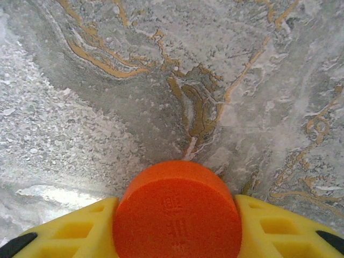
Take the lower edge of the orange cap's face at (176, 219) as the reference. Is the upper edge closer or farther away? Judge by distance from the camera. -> Closer
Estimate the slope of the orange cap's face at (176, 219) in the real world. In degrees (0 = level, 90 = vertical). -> 3°
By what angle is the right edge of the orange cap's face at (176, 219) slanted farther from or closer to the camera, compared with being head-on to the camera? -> 2° closer to the camera
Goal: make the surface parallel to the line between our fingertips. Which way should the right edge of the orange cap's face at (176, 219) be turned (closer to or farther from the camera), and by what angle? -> Turn it 2° farther from the camera
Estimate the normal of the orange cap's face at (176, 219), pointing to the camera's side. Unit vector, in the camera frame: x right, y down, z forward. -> x=-0.04, y=0.15, z=-0.99
